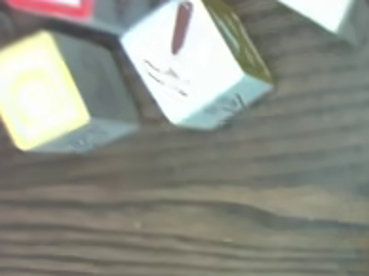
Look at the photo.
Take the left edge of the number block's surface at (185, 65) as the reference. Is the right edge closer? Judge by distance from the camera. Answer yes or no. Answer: yes
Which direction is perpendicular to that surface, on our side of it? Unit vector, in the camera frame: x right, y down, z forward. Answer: (-0.49, -0.01, -0.87)
